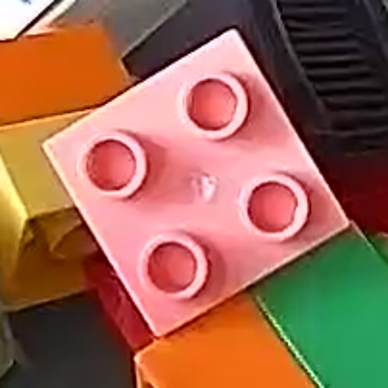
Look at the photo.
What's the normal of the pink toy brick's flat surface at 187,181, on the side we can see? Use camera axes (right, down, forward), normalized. [-0.10, 0.02, -0.99]
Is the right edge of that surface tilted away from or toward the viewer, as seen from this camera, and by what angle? 6° toward
